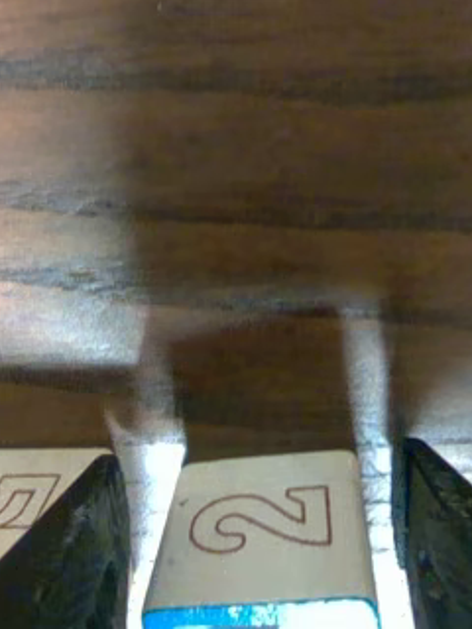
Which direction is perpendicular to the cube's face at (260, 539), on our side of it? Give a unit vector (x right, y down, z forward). x=-0.11, y=-0.91, z=-0.39
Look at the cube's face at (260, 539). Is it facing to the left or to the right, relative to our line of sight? To the left.
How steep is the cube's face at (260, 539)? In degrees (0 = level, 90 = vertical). 89 deg.
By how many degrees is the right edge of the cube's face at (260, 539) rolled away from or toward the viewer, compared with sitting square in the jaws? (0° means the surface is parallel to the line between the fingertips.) 6 deg toward the viewer.
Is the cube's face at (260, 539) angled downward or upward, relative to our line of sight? Upward.
